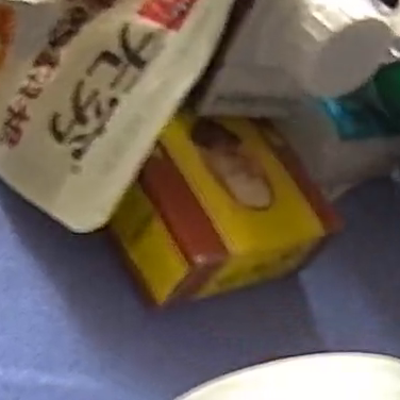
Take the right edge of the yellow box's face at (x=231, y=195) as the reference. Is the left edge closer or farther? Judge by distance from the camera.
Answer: Closer
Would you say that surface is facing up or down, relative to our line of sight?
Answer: Up
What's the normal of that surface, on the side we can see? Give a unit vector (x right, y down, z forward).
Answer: x=0.50, y=-0.59, z=-0.64
